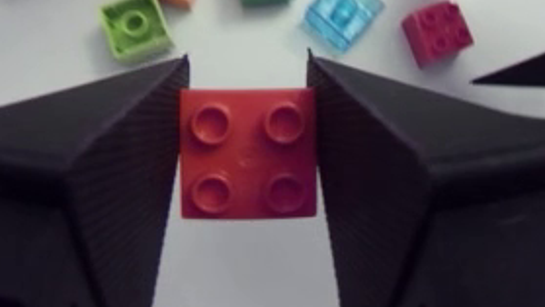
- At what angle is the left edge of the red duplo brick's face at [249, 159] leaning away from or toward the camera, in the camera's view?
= toward by 1 degree
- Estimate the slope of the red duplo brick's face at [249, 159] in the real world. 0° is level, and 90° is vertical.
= 7 degrees
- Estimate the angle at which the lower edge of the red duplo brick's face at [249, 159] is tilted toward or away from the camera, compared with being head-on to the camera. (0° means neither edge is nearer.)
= away by 7 degrees
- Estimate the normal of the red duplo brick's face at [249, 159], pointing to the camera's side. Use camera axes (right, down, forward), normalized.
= [0.06, 0.11, -0.99]
